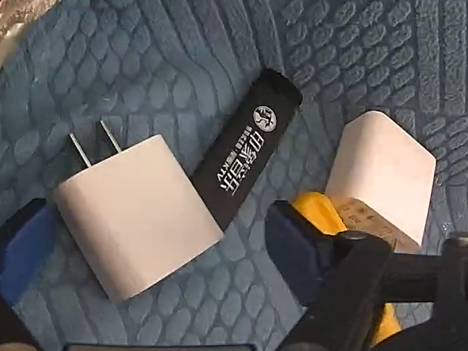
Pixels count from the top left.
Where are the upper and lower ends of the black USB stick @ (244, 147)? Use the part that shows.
(284, 75) and (202, 218)
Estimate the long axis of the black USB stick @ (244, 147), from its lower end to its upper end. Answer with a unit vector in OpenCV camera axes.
[0.43, -0.75, 0.50]
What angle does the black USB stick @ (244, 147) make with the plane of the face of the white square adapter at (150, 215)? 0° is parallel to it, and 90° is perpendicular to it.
2°
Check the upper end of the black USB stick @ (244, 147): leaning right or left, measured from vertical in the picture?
Right
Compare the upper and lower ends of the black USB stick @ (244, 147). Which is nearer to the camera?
The lower end
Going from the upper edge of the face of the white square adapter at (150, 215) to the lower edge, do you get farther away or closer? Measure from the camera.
Closer
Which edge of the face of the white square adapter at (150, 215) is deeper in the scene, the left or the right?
The right edge
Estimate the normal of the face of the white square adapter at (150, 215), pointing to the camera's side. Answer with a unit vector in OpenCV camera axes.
[0.48, -0.32, -0.82]
